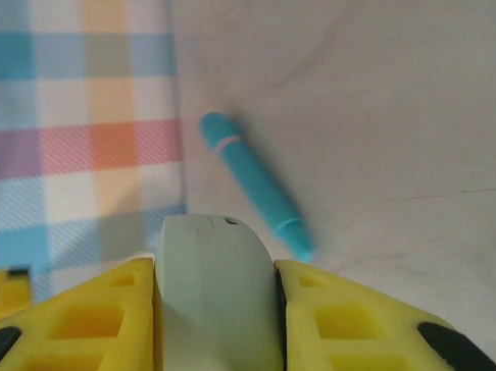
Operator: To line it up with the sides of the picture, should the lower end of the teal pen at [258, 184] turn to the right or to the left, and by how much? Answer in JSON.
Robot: {"turn": "left", "degrees": 34}
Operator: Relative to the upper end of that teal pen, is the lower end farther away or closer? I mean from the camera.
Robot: Closer.
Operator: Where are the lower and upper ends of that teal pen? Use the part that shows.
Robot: [310, 260] and [209, 112]
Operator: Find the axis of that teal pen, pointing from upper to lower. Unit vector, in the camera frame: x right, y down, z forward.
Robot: (0.44, 0.67, -0.61)
